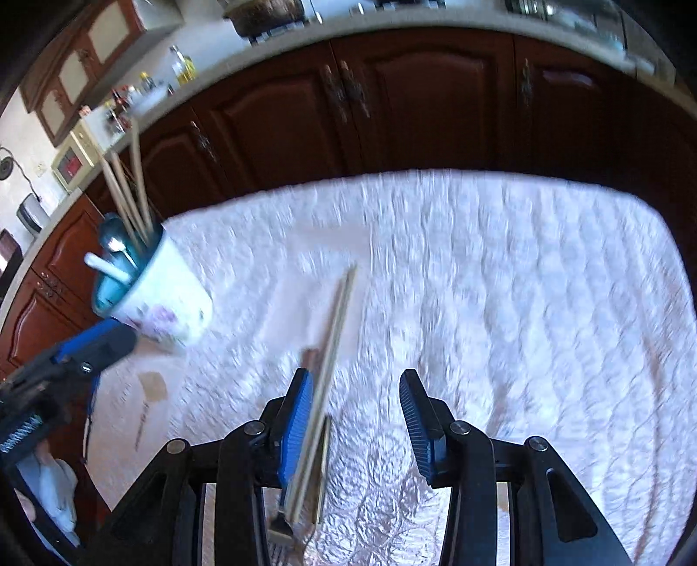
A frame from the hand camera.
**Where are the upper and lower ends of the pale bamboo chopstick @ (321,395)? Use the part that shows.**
(351,264) and (292,524)

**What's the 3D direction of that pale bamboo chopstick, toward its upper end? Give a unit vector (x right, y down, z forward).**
(0.19, -0.79, 0.59)

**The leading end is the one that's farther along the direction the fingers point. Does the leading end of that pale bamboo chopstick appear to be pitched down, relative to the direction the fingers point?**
No

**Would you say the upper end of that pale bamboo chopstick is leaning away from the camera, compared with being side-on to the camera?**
Yes

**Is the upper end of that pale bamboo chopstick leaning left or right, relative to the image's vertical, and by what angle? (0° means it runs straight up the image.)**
Right by 13 degrees

